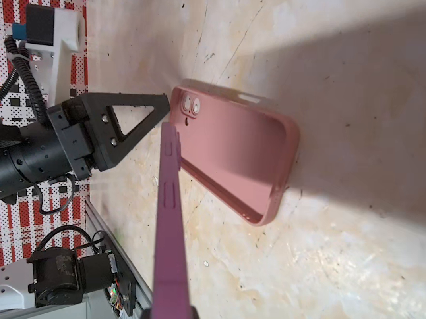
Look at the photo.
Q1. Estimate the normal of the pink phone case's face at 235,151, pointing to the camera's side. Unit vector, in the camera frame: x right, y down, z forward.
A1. x=-0.79, y=0.04, z=-0.61

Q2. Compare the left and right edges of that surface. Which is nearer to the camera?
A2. the right edge

